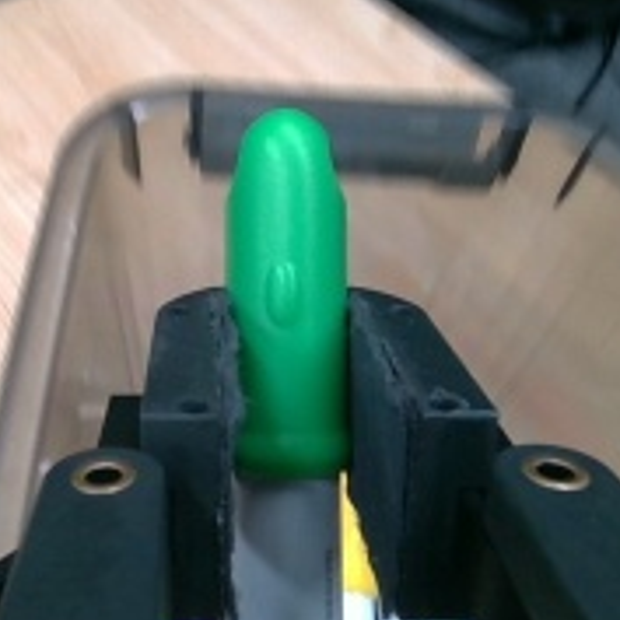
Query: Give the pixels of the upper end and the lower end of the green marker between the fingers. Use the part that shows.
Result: (281,110) and (300,478)
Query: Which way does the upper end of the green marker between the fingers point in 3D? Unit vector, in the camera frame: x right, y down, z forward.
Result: (-0.05, -0.98, 0.17)
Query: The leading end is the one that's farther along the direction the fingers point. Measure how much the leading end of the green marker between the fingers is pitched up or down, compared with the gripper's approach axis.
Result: 61 degrees up
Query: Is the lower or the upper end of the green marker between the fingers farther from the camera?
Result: the upper end
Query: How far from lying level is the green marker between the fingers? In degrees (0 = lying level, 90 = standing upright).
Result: 26 degrees
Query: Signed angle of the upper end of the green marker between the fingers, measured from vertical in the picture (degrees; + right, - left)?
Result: -3
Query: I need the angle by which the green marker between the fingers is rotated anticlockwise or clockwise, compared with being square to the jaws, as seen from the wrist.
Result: 2 degrees anticlockwise
